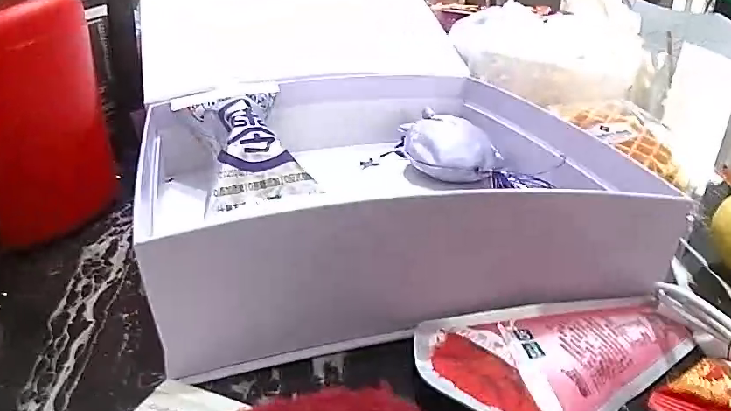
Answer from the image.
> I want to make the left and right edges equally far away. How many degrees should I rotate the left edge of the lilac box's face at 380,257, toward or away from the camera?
turn it 21° away from the camera
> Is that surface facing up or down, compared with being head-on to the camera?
down
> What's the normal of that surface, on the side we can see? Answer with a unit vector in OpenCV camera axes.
(0.31, 0.37, -0.88)
